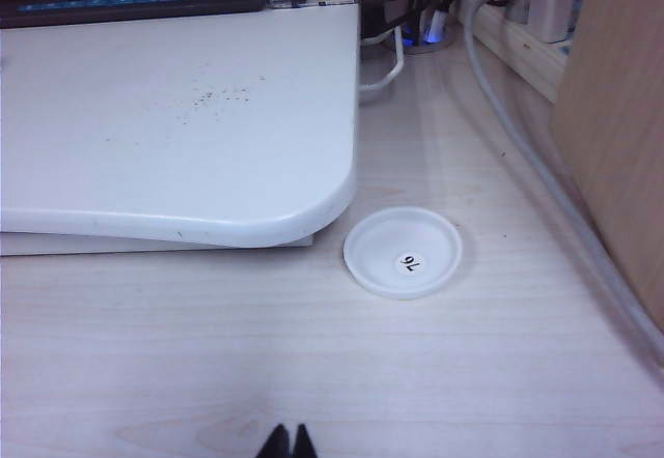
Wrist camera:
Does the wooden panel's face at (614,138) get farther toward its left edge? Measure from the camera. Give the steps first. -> Normal (right, down, forward): x=-1.00, y=0.03, z=0.07
Result: Yes
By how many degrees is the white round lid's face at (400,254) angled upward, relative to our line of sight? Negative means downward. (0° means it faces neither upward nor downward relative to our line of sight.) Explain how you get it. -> Normal (right, down, forward): x=-0.08, y=-0.66, z=-0.75
Result: 38
